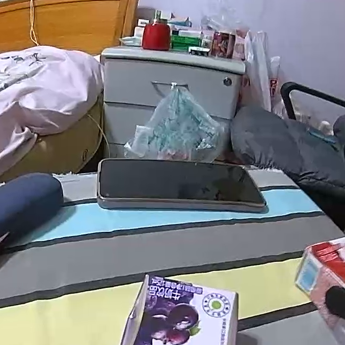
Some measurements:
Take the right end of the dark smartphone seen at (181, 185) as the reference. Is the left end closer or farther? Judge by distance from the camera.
Closer.
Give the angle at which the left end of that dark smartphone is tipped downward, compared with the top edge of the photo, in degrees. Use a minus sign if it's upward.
-4
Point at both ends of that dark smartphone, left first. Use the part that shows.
(96, 181) and (266, 194)
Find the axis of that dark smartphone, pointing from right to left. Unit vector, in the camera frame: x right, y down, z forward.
x=-0.98, y=-0.07, z=-0.16
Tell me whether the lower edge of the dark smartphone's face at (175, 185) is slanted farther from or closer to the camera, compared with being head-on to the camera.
Closer.
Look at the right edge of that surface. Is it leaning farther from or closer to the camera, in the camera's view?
Farther.
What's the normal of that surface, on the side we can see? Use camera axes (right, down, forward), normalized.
x=0.15, y=-0.84, z=-0.52
